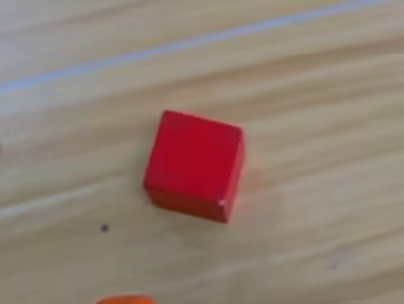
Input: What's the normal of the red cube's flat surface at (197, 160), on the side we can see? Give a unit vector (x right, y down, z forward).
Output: x=-0.08, y=-0.34, z=-0.94
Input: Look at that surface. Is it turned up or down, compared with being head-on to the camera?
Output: Up.
